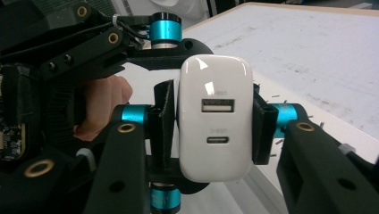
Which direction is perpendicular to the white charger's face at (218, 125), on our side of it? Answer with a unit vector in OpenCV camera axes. [0.02, 0.05, -1.00]
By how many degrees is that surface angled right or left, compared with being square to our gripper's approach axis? 1 deg right
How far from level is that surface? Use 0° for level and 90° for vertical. 56 deg
